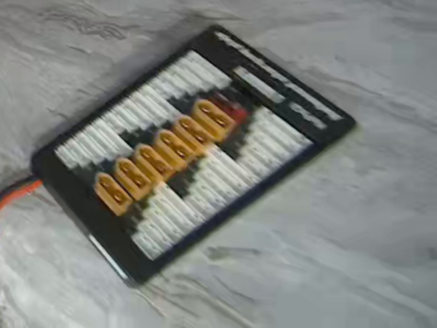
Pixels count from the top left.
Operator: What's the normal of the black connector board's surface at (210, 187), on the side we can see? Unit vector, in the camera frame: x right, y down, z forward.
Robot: x=0.25, y=-0.29, z=-0.92
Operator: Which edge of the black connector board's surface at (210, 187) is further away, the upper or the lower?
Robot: upper
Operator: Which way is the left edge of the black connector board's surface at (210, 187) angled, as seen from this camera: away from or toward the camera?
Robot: toward
